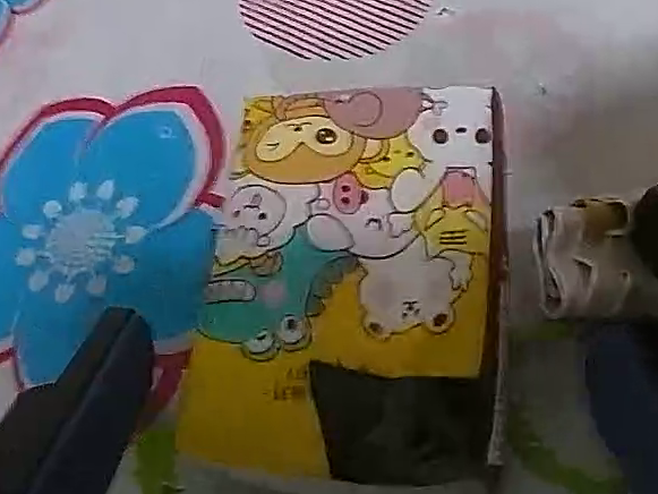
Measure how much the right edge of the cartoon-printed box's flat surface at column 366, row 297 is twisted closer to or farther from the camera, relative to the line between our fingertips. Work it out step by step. Normal (right, down, forward): (-0.23, -0.40, -0.89)
Line between the fingertips: (1.00, 0.01, -0.04)
Result: 12 deg closer
